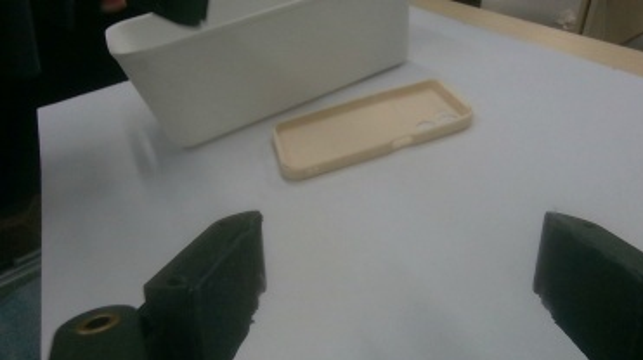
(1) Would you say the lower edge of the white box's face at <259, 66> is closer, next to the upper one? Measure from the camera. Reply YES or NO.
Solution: NO
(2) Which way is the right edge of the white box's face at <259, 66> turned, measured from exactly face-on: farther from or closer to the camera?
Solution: farther
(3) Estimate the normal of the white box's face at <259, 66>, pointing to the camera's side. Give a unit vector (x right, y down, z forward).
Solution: [0.44, 0.53, -0.72]
